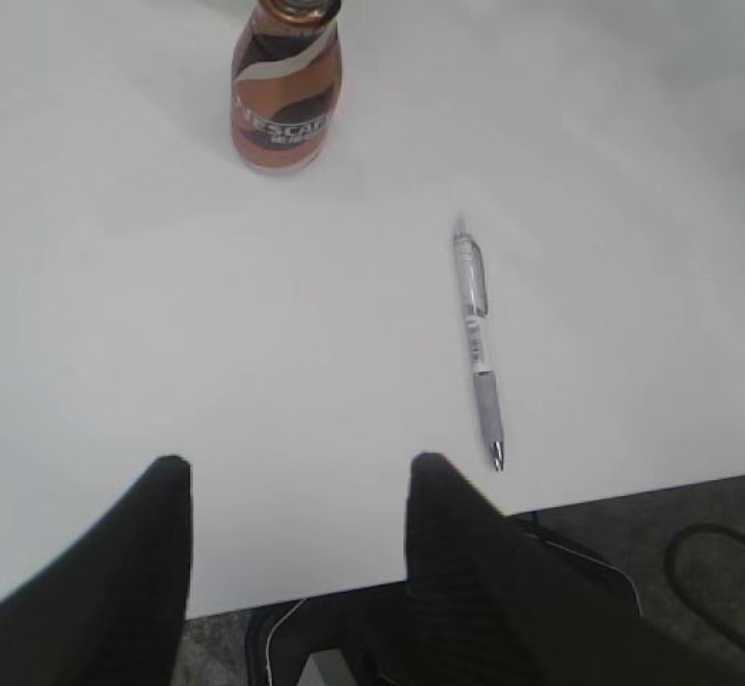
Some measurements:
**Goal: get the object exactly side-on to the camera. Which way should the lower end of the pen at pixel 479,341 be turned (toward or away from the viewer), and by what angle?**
Turn it away from the viewer by 9°

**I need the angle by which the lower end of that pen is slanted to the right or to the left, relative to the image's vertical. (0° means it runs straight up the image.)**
Right by 8°

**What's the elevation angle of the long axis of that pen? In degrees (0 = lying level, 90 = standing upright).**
0°

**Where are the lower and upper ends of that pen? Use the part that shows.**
497,471 and 462,215

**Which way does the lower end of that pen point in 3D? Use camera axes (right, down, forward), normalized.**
[0.10, 0.98, -0.17]

